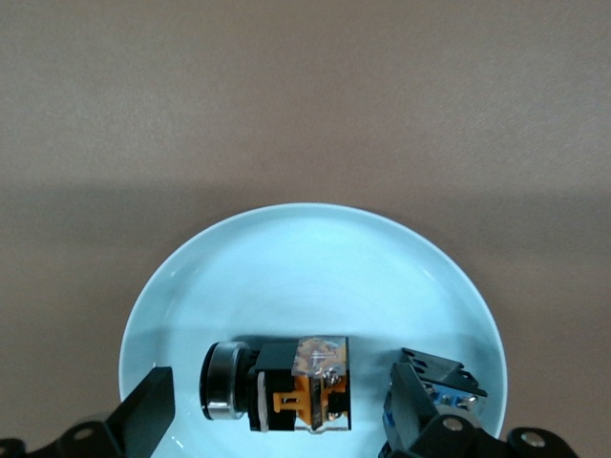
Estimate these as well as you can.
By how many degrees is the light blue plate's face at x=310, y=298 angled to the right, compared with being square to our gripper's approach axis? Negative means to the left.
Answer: -4
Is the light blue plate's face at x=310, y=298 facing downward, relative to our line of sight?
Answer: yes
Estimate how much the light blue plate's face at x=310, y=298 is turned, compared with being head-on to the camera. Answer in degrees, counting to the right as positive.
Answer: -3
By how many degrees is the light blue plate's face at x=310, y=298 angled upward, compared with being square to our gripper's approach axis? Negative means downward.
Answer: -5
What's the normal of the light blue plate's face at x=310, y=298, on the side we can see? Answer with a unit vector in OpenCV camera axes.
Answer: [-0.07, 0.17, -0.98]
